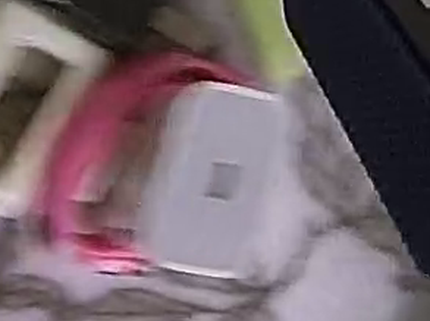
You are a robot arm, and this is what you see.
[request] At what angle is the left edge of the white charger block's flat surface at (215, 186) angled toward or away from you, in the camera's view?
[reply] toward me by 19°
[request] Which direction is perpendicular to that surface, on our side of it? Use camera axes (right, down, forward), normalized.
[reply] (0.32, 0.03, -0.95)
